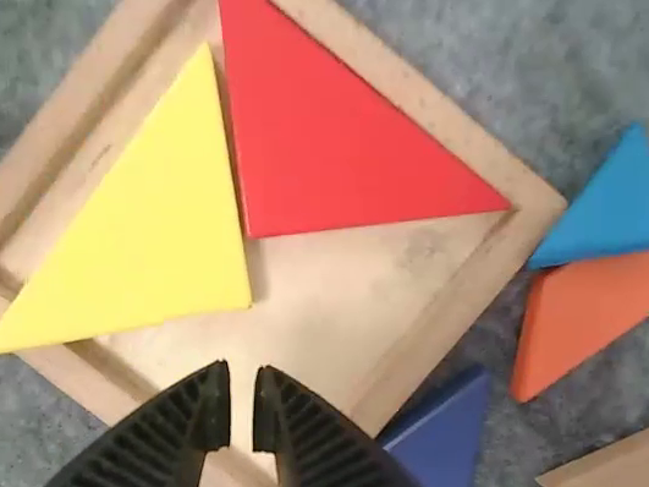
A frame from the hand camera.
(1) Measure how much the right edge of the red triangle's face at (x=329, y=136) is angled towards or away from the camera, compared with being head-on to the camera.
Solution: 8 deg away
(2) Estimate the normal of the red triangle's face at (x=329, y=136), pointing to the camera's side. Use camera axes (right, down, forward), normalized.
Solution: (0.13, 0.04, -0.99)
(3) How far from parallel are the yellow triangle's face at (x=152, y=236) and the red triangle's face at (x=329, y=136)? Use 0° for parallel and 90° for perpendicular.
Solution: 0 deg
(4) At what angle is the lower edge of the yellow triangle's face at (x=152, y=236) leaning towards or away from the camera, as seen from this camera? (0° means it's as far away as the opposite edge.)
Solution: 2 deg away
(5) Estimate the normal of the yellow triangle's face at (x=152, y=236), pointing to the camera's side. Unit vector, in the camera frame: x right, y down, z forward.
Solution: (0.12, 0.04, -0.99)
